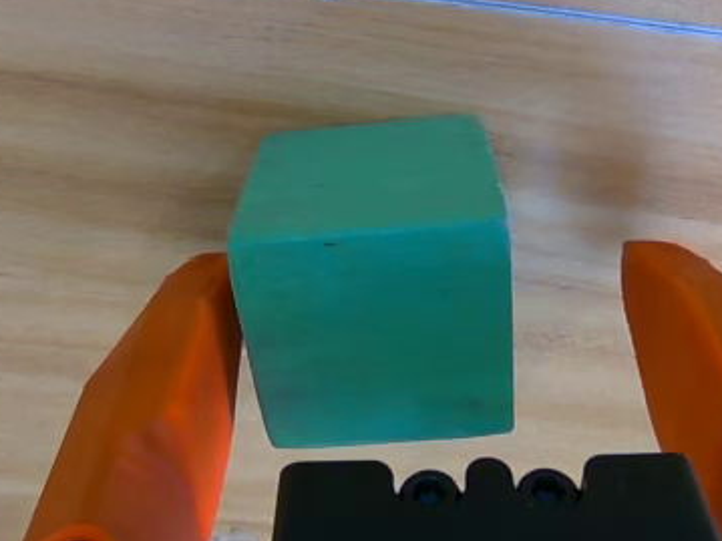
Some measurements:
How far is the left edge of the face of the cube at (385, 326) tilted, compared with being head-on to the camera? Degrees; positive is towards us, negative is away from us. 0
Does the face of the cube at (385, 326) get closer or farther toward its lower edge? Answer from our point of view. farther
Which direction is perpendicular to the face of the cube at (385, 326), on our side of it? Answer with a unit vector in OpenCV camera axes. [-0.03, 0.50, -0.86]
